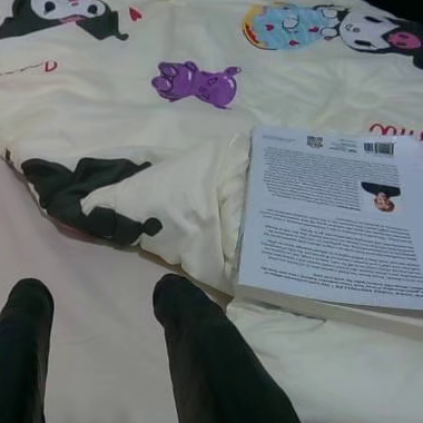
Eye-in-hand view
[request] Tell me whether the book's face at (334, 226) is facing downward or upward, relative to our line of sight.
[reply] upward
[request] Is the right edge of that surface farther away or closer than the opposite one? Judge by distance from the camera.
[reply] farther away
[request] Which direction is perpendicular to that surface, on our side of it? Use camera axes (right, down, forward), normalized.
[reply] x=0.16, y=-0.67, z=-0.72
